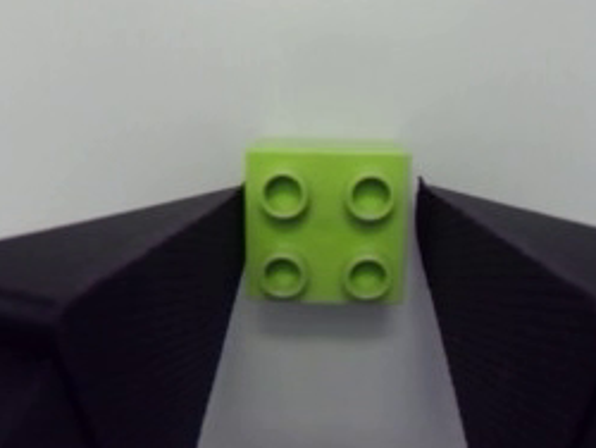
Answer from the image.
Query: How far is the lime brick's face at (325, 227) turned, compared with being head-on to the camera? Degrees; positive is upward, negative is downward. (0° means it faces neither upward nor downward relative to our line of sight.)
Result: -16
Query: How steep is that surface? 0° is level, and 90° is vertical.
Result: 1°
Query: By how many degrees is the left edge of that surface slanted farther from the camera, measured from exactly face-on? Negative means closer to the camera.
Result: 1
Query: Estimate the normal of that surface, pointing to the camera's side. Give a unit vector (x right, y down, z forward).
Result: [-0.07, 0.28, -0.96]
